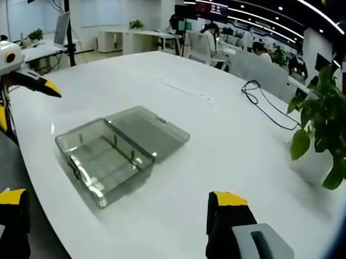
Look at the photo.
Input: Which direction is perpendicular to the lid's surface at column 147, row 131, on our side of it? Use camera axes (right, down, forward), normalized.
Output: (0.26, -0.79, -0.55)
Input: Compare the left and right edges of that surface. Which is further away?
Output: right
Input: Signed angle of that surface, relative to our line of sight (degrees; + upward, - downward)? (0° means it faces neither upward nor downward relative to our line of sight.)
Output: 53
